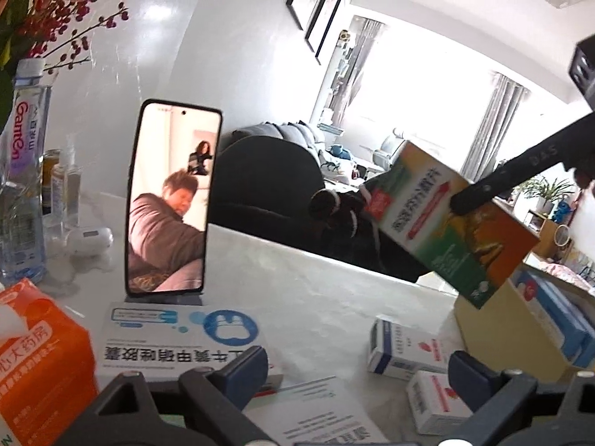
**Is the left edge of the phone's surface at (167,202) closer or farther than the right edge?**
closer

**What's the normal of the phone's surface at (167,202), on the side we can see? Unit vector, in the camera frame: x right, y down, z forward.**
[0.57, 0.15, -0.81]

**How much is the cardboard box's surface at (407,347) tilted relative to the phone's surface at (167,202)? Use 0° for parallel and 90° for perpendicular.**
73°

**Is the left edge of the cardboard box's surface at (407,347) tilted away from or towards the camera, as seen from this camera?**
towards

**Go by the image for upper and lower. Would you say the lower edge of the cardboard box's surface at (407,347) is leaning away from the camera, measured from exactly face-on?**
no

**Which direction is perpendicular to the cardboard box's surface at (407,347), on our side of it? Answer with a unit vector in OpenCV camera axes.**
[0.23, -0.90, -0.36]

